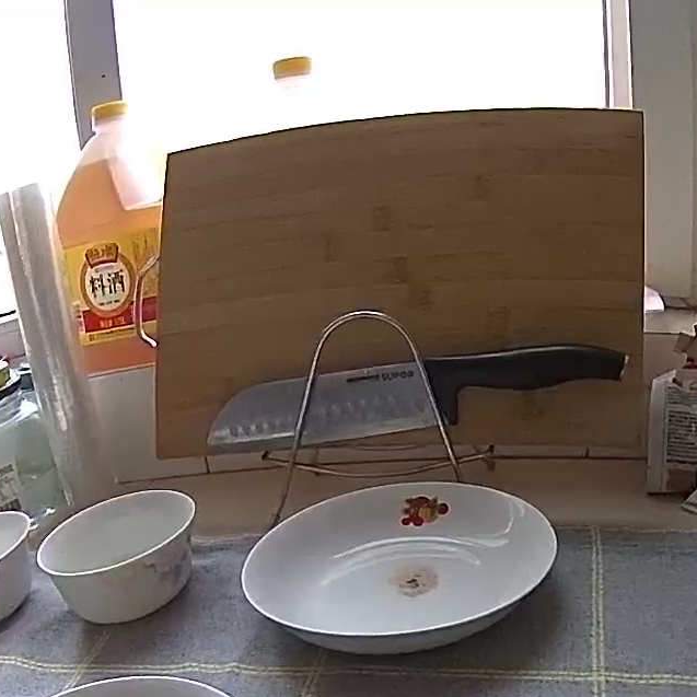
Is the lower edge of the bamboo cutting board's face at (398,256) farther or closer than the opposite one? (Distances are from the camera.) closer
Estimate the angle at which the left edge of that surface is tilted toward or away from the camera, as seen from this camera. away by 14°
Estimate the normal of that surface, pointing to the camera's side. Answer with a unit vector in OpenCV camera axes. (-0.29, -0.14, -0.95)
